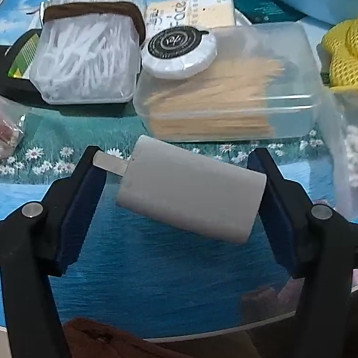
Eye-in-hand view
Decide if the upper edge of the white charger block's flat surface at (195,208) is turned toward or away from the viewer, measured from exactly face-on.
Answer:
away from the viewer
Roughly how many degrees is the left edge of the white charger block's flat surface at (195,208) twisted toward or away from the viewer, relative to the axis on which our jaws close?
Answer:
away from the viewer by 3 degrees
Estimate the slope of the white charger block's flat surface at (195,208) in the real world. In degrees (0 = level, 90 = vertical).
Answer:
5 degrees
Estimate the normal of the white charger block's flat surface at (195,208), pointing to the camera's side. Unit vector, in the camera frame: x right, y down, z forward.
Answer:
[-0.03, -0.34, -0.94]
